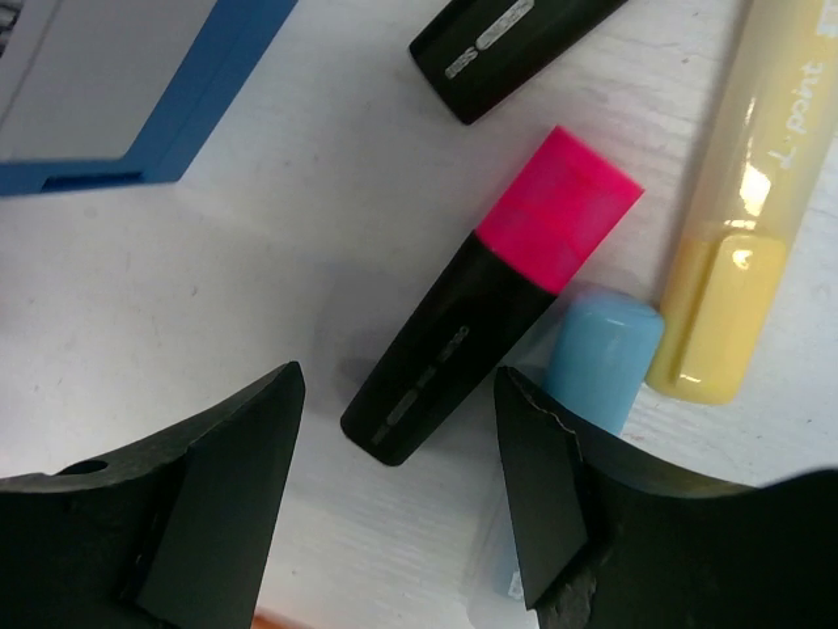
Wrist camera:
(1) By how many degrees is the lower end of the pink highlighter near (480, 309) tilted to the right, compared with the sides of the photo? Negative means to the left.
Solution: -40
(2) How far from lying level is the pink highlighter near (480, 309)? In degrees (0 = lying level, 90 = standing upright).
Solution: 3°
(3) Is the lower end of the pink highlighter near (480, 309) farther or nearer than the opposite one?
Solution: farther
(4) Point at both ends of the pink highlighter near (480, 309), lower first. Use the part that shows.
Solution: (363, 449) and (605, 159)
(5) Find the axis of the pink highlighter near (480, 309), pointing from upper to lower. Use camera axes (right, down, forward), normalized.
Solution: x=-0.56, y=0.73, z=0.40
